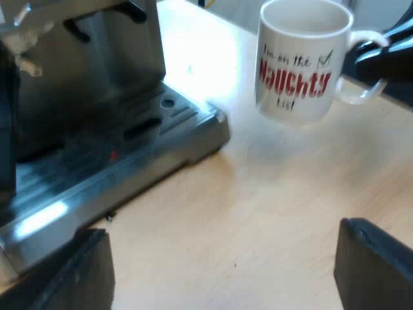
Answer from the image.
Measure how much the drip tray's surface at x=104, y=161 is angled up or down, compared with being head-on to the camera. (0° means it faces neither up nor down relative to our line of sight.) 46 degrees up
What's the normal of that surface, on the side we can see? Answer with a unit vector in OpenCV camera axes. x=0.07, y=-0.73, z=-0.68
